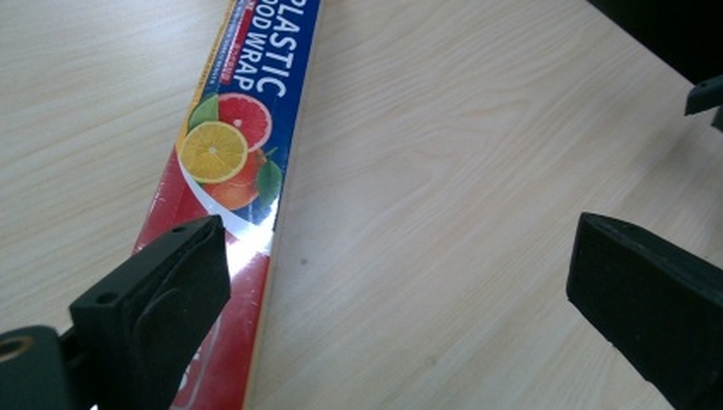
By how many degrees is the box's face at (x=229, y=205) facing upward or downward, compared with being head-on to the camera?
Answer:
Up by 24 degrees.
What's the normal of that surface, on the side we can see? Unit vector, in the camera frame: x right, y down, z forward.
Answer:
[0.21, -0.40, -0.89]
